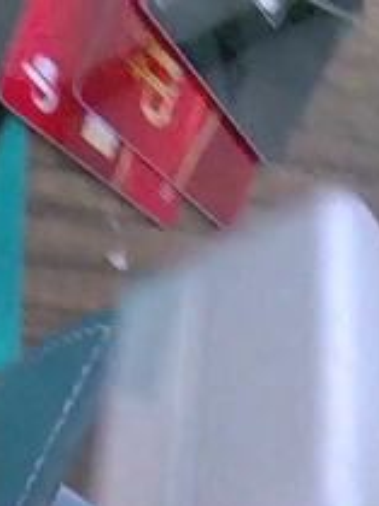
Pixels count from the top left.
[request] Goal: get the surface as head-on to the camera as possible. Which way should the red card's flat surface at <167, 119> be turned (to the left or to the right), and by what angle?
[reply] turn it 43° left
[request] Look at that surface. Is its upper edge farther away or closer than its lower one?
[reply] farther away
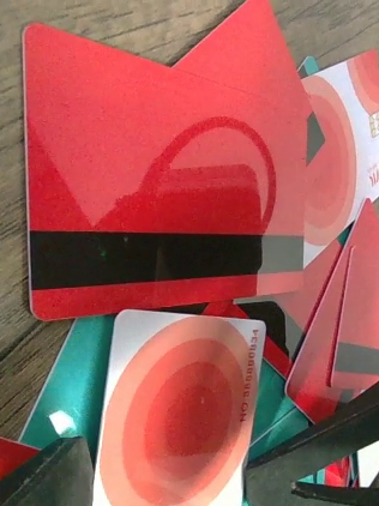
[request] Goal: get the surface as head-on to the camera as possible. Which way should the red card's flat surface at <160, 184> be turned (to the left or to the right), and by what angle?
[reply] turn it 38° left
